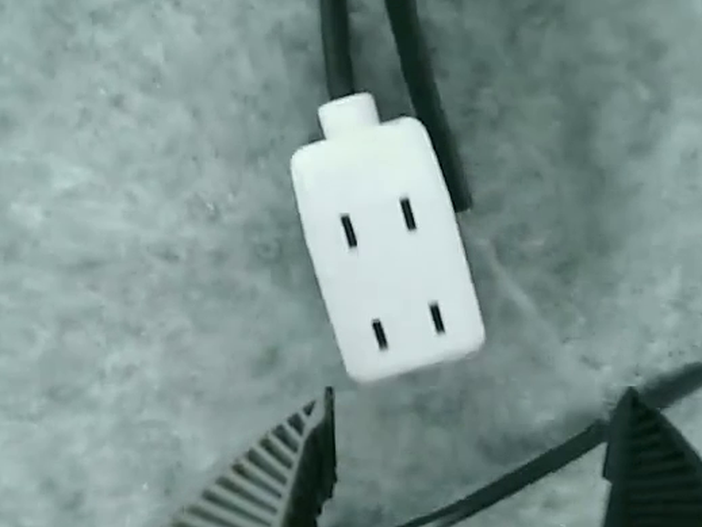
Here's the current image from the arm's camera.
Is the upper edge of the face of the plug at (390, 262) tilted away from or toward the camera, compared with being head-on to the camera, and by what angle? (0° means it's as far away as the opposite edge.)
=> Toward the camera by 6°
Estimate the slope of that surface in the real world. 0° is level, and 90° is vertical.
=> 7°
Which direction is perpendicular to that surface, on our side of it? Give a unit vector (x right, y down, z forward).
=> [-0.05, 0.11, -0.99]
